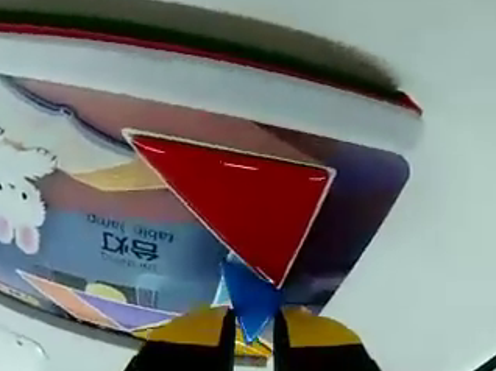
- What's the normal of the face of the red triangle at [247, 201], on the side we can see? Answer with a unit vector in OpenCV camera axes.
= (-0.01, 0.61, -0.79)
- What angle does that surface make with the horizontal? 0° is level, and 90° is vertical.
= 3°
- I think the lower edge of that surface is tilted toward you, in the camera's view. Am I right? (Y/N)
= N
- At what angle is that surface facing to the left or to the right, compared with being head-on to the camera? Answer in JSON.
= {"direction": "left", "degrees": 1}
